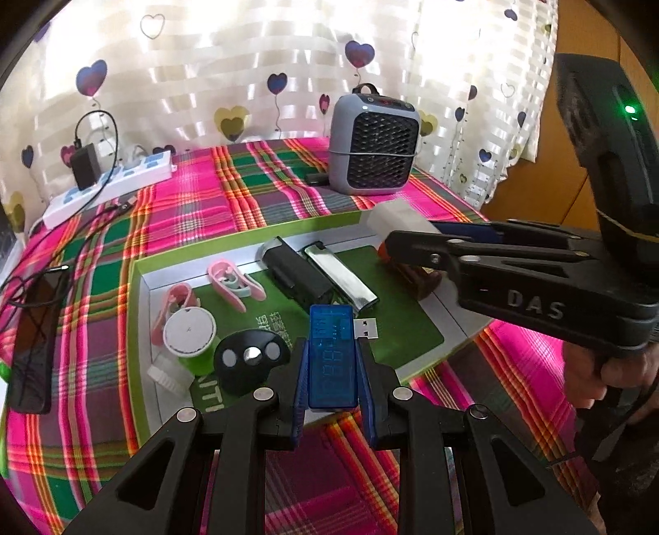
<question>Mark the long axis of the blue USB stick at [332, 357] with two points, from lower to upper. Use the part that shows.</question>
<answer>[330, 409] and [334, 305]</answer>
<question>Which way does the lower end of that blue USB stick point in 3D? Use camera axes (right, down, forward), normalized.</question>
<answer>(-0.04, 0.80, -0.60)</answer>
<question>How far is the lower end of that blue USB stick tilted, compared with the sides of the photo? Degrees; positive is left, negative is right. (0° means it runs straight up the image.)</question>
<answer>2</answer>
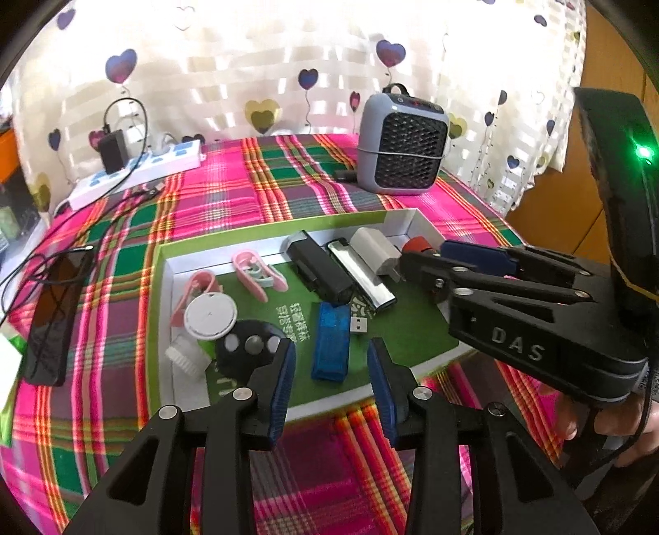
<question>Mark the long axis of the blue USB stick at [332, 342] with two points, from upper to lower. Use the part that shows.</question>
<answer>[336, 303] and [327, 381]</answer>
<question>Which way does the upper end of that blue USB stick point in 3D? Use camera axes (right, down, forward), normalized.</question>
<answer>(0.10, -0.72, 0.69)</answer>
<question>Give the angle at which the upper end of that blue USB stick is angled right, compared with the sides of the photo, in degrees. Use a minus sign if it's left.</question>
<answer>6</answer>
